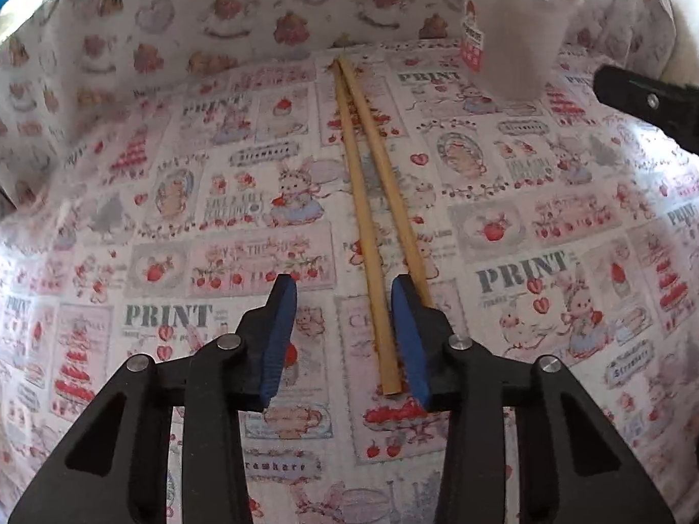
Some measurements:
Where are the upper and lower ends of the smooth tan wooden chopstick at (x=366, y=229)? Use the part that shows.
(x=336, y=65) and (x=392, y=394)
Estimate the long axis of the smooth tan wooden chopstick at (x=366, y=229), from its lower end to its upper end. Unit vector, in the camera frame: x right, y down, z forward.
x=-0.12, y=-0.90, z=0.42
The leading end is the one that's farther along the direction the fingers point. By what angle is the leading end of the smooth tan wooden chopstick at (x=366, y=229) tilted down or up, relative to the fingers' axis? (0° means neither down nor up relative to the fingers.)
39 degrees up.
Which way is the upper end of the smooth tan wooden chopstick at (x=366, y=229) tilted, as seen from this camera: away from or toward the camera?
Away.
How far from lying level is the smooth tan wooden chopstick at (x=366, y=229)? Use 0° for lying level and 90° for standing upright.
0 degrees.
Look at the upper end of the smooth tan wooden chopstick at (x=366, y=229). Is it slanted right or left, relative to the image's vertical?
Left.
